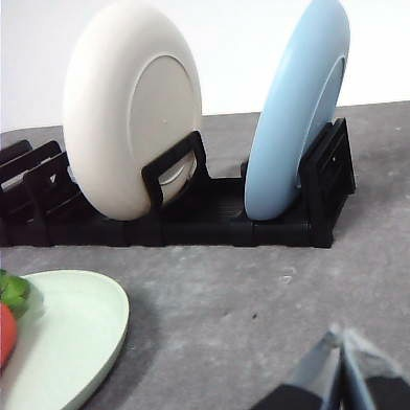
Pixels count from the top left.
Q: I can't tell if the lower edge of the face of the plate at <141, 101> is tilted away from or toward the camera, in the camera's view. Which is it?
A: away
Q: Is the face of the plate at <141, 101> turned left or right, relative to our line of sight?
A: right
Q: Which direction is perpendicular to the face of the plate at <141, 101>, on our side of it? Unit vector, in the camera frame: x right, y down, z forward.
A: [0.91, 0.23, -0.34]
